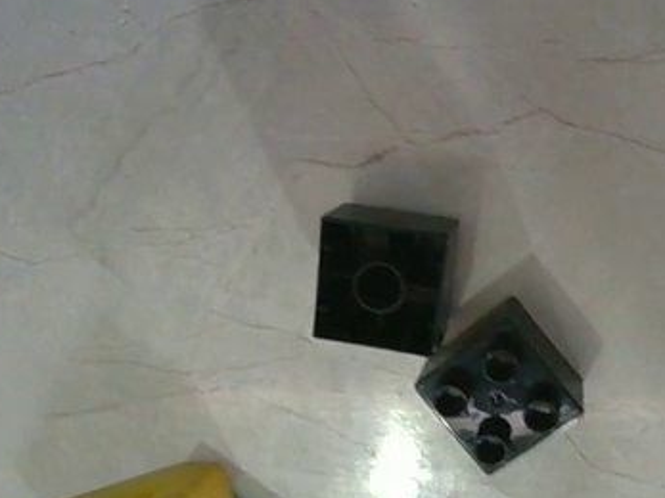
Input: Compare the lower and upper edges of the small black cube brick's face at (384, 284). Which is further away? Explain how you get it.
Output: Normal (right, down, forward): x=-0.31, y=0.23, z=-0.92
Result: The lower edge
